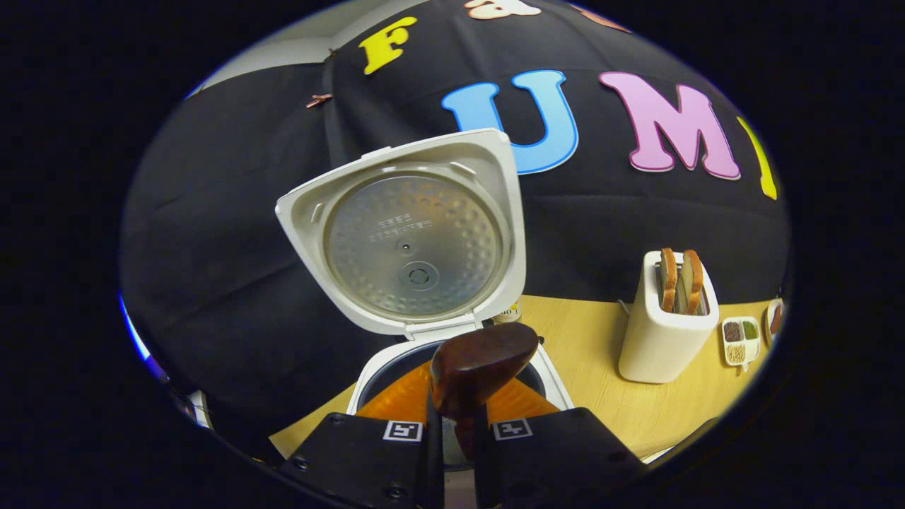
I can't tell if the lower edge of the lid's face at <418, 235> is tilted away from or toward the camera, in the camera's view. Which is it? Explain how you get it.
Normal (right, down, forward): [0.07, 0.52, -0.85]
Result: Away

